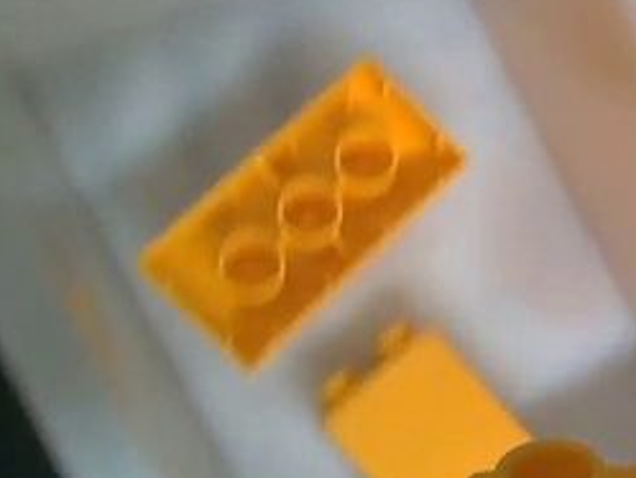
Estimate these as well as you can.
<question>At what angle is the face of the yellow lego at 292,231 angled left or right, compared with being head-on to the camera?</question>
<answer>Right by 1°</answer>
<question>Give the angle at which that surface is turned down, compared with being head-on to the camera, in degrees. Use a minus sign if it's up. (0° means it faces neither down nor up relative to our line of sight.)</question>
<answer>-10</answer>
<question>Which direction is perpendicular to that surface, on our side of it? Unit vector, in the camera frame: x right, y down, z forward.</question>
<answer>x=0.03, y=-0.16, z=-0.99</answer>
